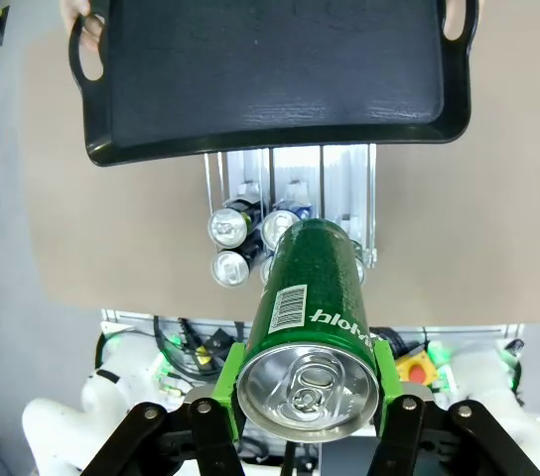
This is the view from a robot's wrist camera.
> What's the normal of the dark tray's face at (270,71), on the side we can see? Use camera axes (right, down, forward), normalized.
[-0.22, 0.27, -0.94]
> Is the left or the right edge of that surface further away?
Left.
